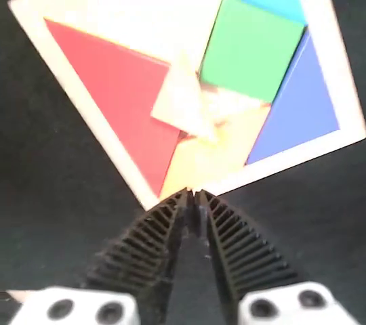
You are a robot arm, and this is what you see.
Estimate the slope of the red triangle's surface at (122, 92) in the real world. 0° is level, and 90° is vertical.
1 degree.

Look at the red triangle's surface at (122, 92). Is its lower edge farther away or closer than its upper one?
Farther away.

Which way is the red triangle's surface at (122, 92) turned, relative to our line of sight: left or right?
Left.

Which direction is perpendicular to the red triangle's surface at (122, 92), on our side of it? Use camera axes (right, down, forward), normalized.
[-0.07, 0.44, -0.89]

